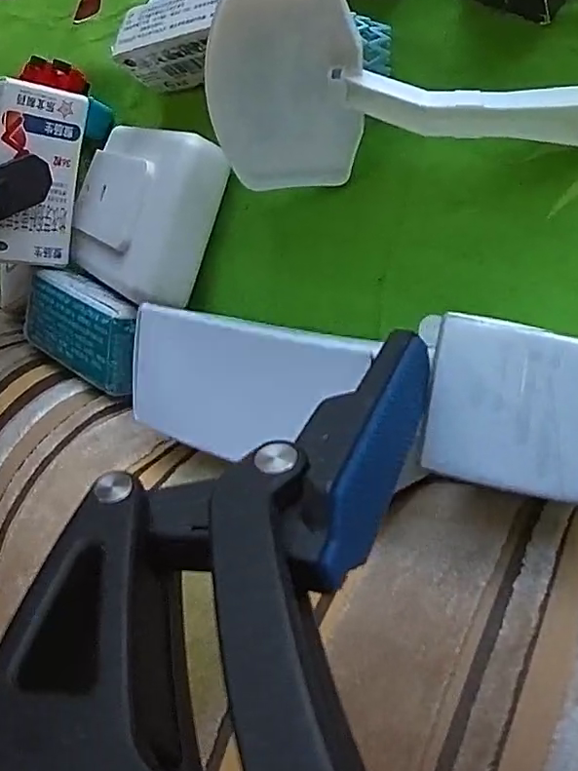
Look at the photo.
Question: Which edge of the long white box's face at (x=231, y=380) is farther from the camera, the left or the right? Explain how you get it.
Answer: Normal (right, down, forward): (-0.57, 0.03, -0.82)
Result: Left.

